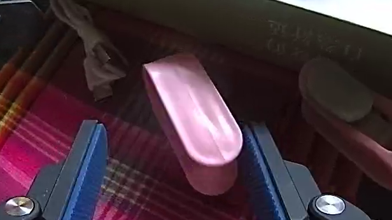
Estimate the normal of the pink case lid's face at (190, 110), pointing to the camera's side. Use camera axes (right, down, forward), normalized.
(0.03, -0.57, -0.82)
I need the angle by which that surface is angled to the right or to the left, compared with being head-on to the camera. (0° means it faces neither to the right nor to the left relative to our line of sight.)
right by 2°
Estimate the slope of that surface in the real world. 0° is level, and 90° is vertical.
12°
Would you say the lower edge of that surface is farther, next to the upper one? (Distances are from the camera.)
no
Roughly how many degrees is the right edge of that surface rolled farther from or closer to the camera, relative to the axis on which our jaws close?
closer by 1°
